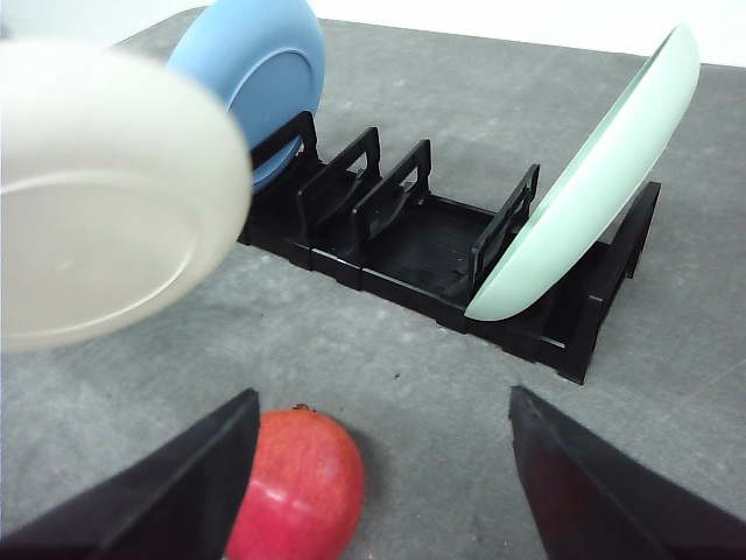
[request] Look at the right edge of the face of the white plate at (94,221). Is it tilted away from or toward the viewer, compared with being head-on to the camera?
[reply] away
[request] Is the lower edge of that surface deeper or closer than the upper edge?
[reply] deeper
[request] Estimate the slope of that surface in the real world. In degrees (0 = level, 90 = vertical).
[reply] 90°
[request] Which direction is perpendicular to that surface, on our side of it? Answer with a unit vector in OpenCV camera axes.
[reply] [0.57, 0.53, -0.62]
